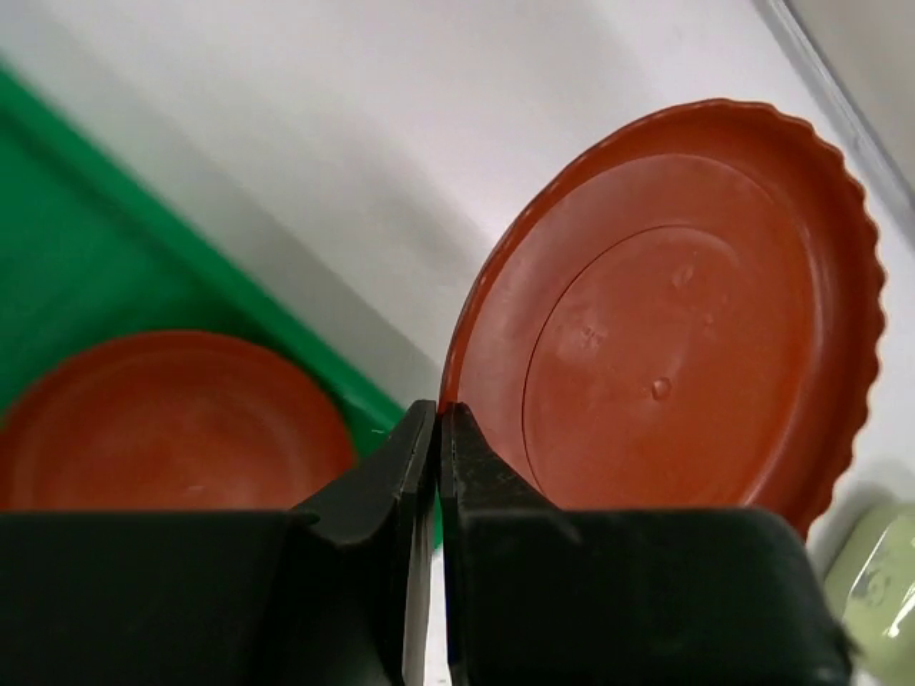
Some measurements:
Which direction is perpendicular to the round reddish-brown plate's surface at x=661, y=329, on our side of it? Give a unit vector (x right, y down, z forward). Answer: (0.39, 0.20, -0.90)
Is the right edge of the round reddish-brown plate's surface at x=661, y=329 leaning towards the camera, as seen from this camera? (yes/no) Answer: No.
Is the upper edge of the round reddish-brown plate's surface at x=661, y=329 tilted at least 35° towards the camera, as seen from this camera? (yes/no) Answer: No.
